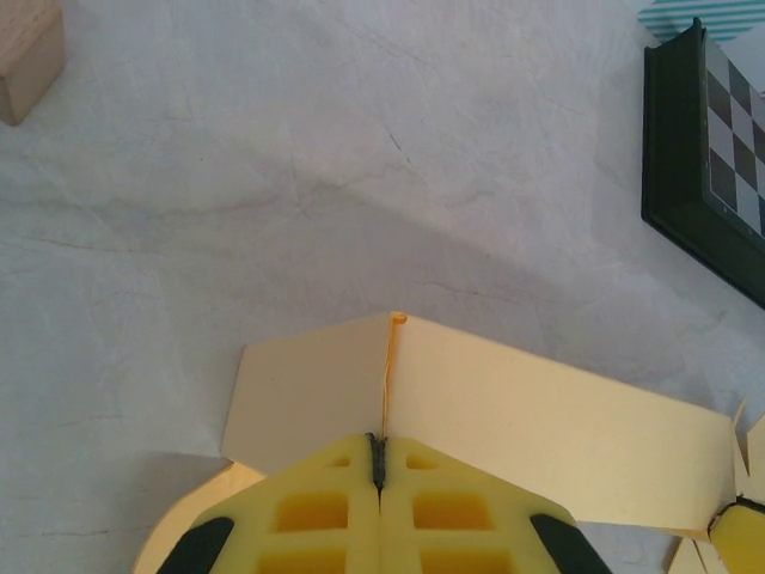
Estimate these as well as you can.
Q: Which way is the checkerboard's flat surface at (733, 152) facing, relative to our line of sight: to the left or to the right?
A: Right.
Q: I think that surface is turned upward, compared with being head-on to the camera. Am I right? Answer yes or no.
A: Yes.
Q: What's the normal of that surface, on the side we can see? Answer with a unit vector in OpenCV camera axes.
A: (0.54, -0.19, -0.82)
